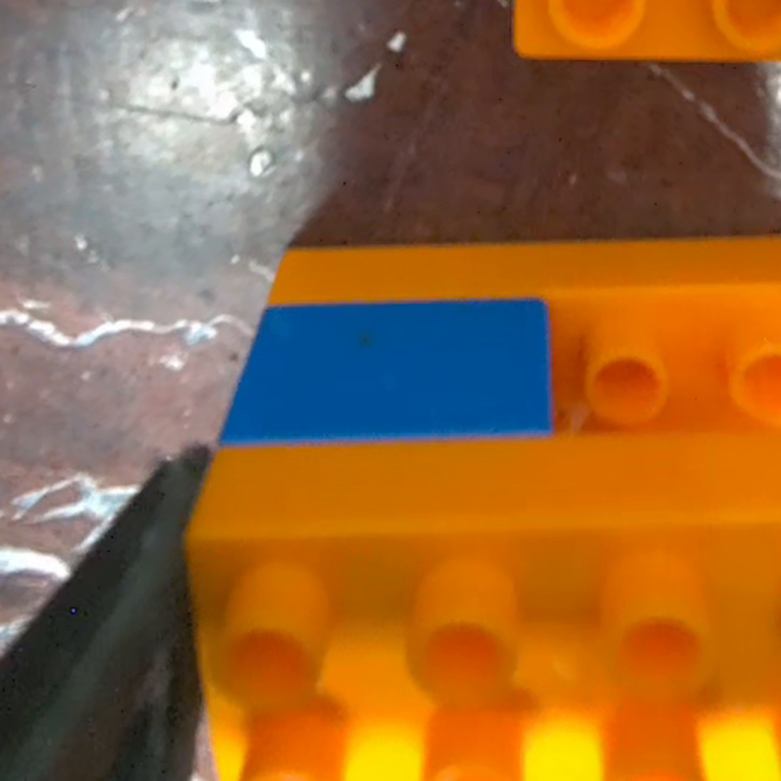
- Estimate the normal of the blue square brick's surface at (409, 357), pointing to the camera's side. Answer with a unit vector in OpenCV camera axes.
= [-0.09, -0.71, -0.69]
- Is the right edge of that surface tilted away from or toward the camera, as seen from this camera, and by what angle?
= Toward by 6 degrees.
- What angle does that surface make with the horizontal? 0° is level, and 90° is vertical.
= 86 degrees.
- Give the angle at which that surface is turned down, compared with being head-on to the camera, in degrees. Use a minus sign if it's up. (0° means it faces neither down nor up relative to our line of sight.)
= -47
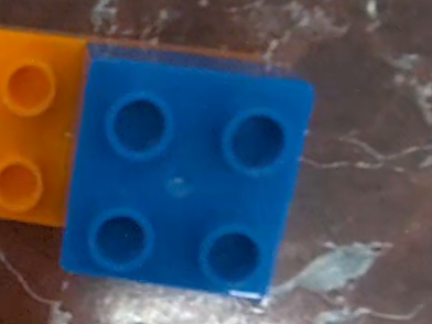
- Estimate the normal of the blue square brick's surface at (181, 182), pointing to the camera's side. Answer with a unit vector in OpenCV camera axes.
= [0.19, 0.25, -0.95]
